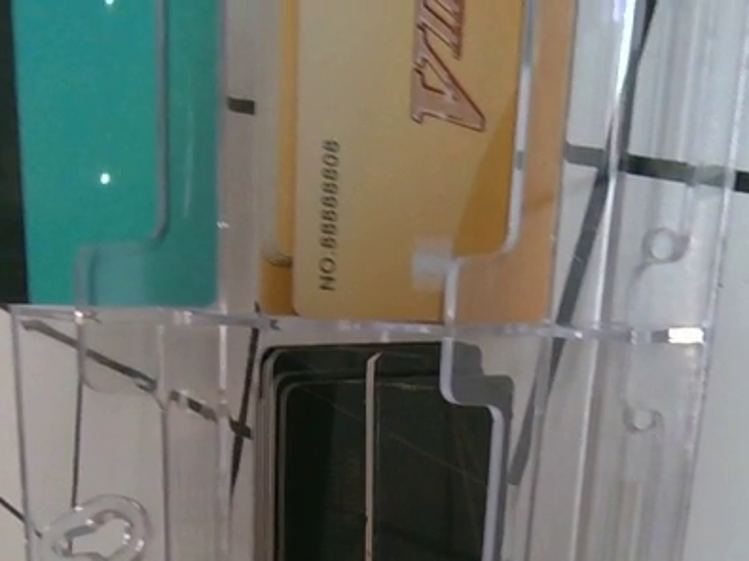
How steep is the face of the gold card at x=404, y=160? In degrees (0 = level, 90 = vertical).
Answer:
66°
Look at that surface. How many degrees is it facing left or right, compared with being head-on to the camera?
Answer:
30° right
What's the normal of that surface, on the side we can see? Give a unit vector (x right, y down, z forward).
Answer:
x=0.46, y=0.02, z=-0.89
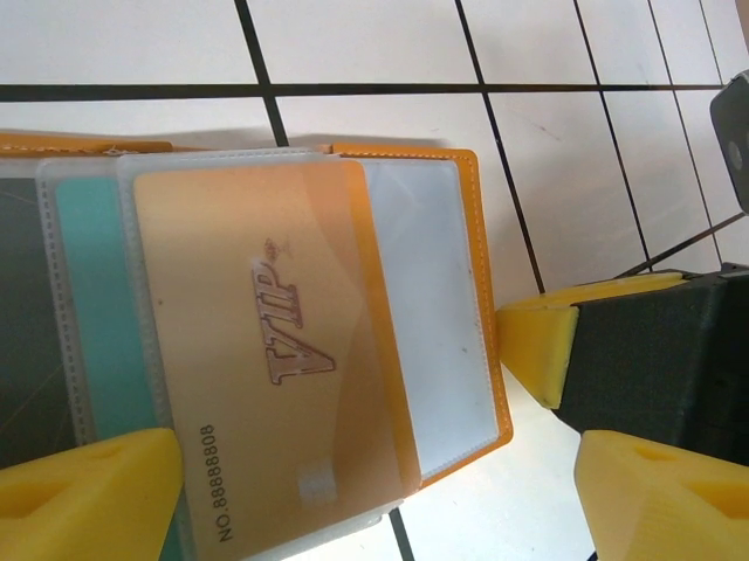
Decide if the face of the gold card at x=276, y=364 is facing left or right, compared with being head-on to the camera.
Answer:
Right
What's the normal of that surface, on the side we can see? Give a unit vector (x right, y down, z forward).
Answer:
x=0.48, y=-0.10, z=-0.87
